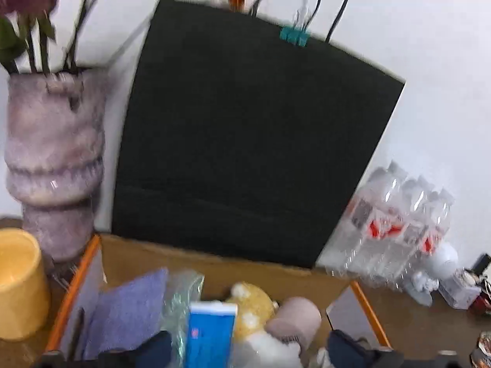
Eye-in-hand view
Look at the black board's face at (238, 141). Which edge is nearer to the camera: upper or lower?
the upper edge
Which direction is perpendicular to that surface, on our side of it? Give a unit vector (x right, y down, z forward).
(0.07, 0.39, -0.92)
